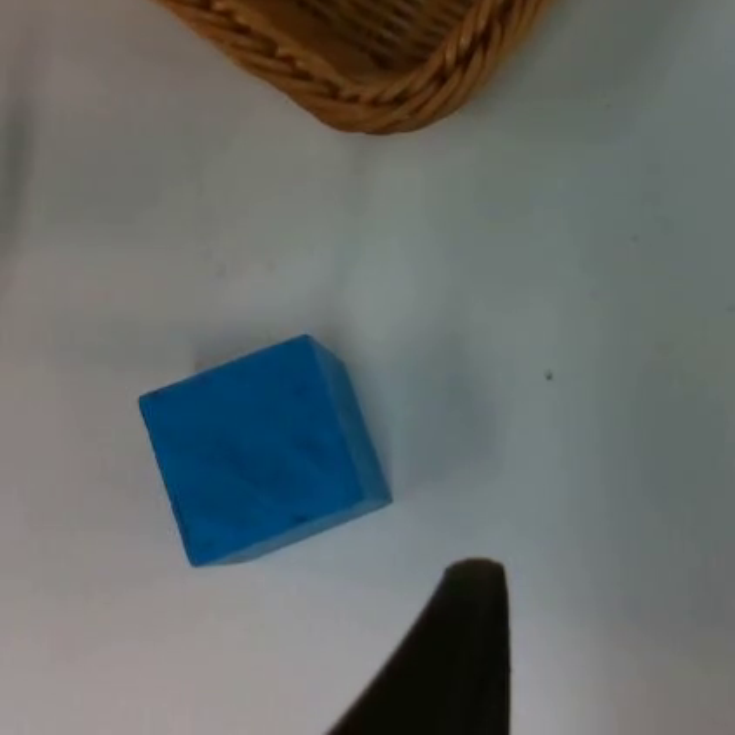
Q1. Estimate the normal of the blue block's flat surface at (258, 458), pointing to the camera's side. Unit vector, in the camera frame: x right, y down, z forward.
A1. x=-0.17, y=-0.16, z=-0.97

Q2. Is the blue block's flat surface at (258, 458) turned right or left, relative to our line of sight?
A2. left

